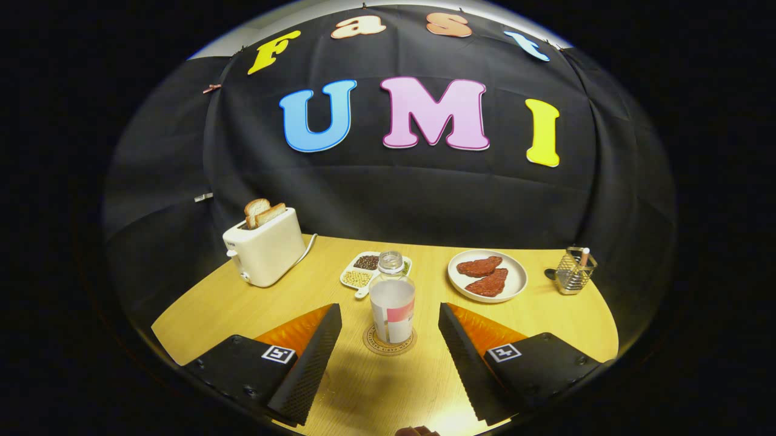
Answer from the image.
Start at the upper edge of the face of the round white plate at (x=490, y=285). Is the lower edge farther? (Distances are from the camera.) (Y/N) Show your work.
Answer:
Normal (right, down, forward): (-0.08, -0.93, -0.37)
Result: N
